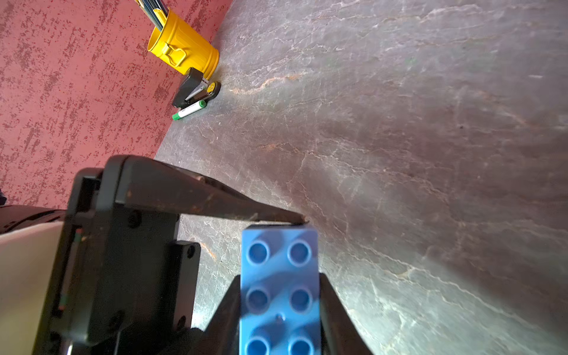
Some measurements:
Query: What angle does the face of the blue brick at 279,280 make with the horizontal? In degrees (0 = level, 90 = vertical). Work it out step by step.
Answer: Normal (right, down, forward): x=-0.01, y=-0.13, z=-0.99
Up: x=-0.60, y=-0.27, z=-0.76
Result: 38 deg
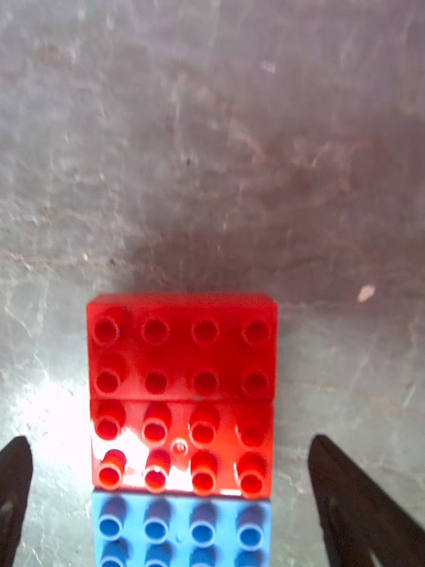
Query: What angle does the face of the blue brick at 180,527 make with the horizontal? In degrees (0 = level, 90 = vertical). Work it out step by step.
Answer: Normal (right, down, forward): x=0.07, y=0.14, z=-0.99
Up: x=0.07, y=0.15, z=-0.99
Result: 0 deg
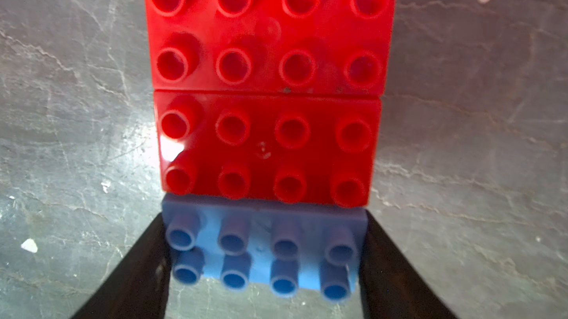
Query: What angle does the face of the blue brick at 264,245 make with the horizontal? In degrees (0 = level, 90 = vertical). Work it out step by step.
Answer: Normal (right, down, forward): x=0.00, y=0.51, z=-0.86
Up: x=0.01, y=0.51, z=-0.86
Result: 1 deg
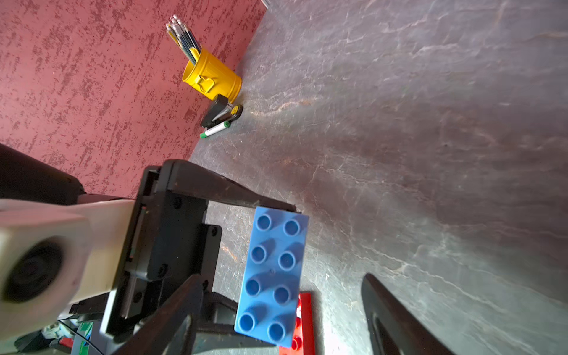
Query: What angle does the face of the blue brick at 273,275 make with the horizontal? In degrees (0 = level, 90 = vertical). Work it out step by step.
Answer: Normal (right, down, forward): x=-0.11, y=-0.17, z=-0.98
Up: x=-0.65, y=-0.32, z=-0.69
Result: 37 deg
